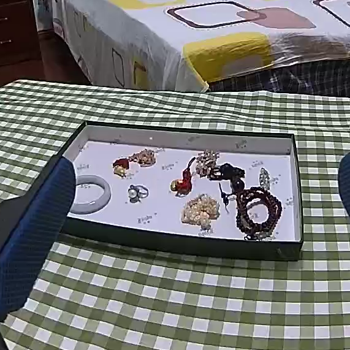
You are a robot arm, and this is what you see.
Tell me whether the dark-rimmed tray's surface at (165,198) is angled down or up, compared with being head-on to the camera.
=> Up.
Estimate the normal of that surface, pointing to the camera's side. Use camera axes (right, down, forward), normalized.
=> x=-0.07, y=-0.77, z=-0.63
